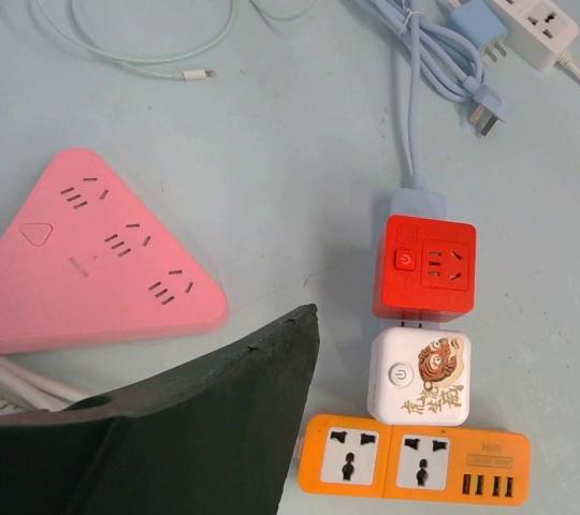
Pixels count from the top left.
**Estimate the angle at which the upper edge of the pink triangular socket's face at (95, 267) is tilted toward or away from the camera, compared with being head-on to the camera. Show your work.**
Normal (right, down, forward): x=0.06, y=-0.35, z=-0.94
Result: Away by 20 degrees.

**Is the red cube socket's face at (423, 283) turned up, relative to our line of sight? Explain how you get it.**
Normal (right, down, forward): x=-0.08, y=-0.24, z=-0.97
Result: Yes.

